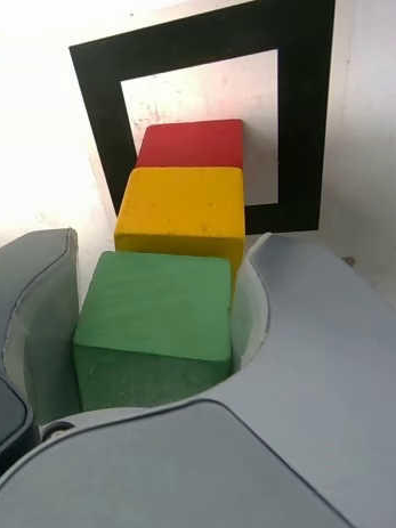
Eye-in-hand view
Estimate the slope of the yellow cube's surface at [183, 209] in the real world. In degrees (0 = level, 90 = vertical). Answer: 88°
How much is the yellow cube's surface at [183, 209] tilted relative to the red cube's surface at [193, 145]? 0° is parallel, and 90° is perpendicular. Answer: 3°
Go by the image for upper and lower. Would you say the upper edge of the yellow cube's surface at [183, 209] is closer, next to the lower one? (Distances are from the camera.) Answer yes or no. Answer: no
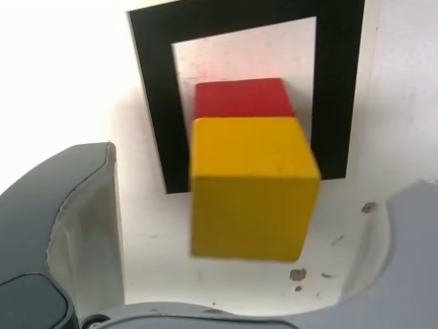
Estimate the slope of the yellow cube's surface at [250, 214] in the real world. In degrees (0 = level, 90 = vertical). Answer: 4°
